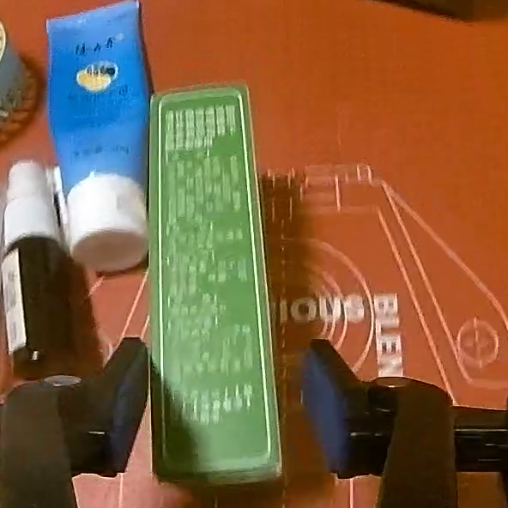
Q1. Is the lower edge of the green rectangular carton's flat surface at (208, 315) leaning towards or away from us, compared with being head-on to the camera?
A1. Towards us.

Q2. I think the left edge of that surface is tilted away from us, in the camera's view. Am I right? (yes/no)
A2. Yes.

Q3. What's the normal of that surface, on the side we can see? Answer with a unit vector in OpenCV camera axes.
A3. [-0.07, -0.46, -0.88]

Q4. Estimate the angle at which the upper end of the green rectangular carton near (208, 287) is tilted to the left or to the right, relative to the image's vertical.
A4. To the left by 3 deg.

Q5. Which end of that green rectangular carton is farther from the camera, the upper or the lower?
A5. The upper end.

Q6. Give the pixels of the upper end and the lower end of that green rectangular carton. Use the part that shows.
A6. (198, 86) and (219, 486)

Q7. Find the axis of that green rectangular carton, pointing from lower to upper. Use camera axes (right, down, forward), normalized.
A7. [-0.08, -0.88, 0.47]

